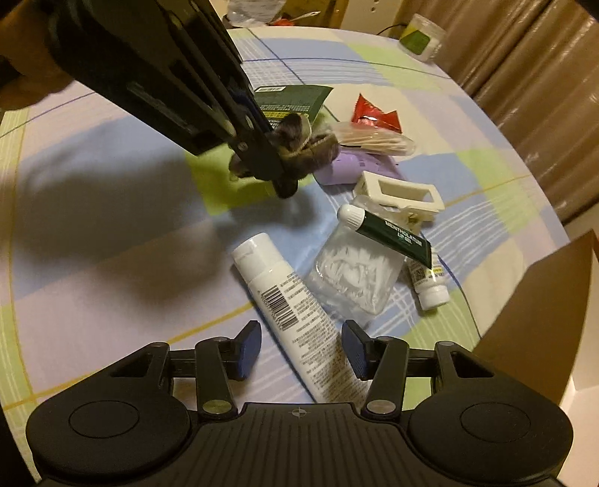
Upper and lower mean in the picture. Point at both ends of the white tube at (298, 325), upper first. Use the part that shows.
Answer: (248, 239) and (351, 410)
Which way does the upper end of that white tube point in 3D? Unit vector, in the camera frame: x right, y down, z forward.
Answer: [-0.50, -0.86, 0.07]
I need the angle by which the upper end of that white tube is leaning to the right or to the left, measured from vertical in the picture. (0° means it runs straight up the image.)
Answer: 31 degrees left
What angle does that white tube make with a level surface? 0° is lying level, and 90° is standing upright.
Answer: 10 degrees
